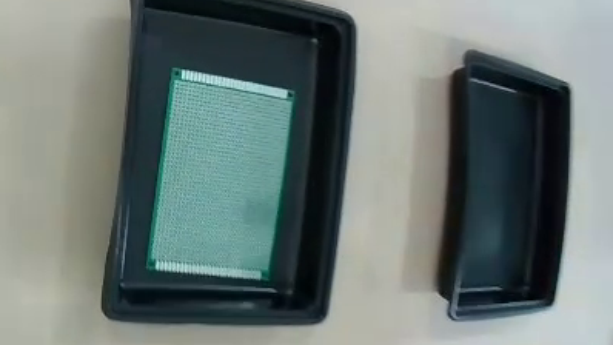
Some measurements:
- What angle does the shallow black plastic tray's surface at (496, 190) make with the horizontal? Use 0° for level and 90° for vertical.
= 1 degree
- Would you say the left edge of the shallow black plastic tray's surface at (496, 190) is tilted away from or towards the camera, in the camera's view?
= towards
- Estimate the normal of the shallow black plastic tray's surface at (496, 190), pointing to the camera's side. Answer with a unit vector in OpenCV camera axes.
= [0.46, 0.05, -0.89]
